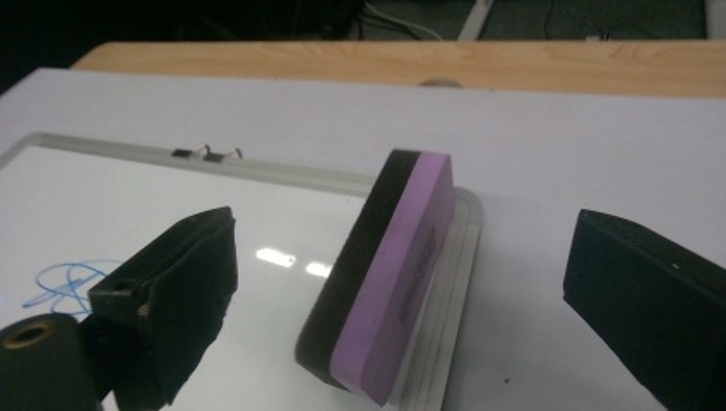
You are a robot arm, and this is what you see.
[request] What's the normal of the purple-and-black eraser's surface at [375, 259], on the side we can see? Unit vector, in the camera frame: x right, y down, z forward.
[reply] x=-0.22, y=-0.58, z=-0.78
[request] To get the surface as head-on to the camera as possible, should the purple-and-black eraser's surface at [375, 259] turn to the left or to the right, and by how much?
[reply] turn it 13° right
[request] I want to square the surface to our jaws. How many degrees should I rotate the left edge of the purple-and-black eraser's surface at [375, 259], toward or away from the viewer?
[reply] turn it 13° toward the viewer
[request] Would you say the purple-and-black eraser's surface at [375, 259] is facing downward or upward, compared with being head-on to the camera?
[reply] up
